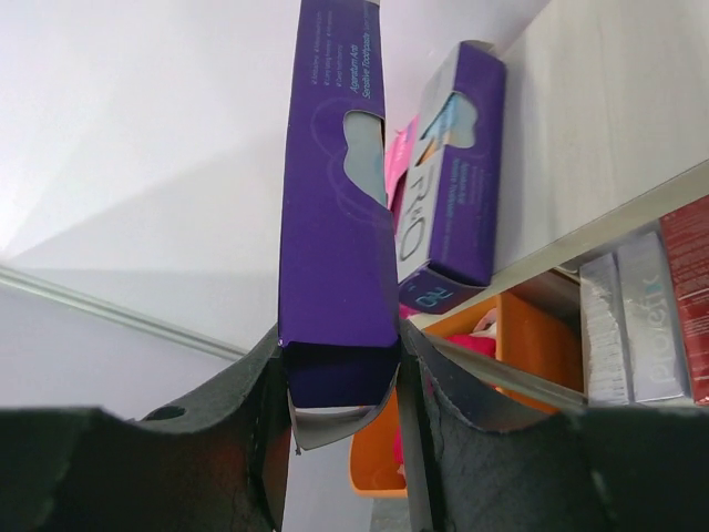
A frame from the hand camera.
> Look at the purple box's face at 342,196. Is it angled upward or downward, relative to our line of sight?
Upward.
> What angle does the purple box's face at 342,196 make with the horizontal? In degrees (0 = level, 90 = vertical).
75 degrees.
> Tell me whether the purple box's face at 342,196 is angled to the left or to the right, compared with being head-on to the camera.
To the right.
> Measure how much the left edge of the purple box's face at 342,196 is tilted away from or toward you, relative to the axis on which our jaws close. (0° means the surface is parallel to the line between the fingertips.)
9 degrees toward me.
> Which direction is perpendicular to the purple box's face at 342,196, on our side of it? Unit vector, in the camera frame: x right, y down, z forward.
[0.17, -0.49, -0.86]
